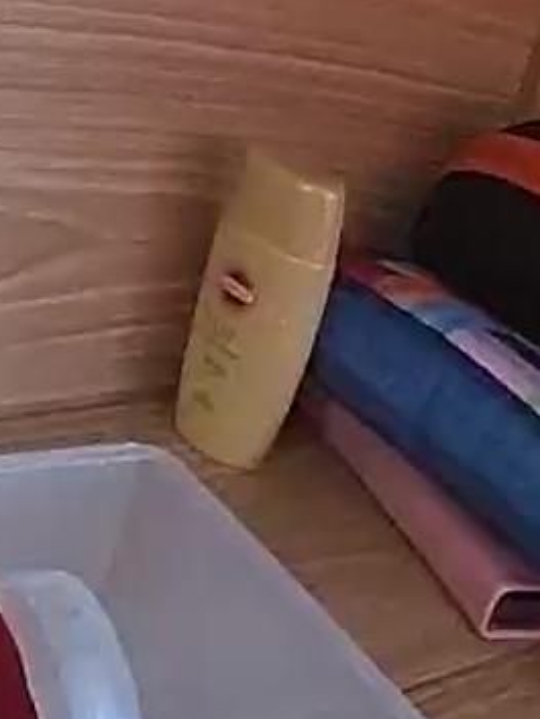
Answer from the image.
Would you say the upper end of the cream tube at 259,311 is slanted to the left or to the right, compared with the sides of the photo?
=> To the right.
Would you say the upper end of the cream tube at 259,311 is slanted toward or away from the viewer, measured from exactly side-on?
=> Toward the viewer.
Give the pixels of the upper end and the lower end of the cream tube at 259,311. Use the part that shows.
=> 299,158 and 216,465
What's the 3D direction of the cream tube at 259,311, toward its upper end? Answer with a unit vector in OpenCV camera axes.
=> (0.27, -0.90, -0.35)
